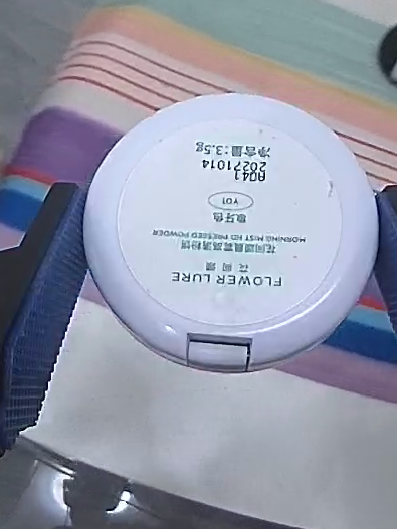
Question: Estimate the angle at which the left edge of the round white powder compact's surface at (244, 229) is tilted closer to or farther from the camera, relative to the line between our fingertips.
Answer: closer to the camera by 2°

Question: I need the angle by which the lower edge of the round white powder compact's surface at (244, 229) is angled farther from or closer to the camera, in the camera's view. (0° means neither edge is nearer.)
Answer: closer to the camera by 17°

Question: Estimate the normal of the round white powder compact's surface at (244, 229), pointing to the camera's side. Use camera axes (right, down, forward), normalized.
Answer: (0.01, -0.24, -0.97)

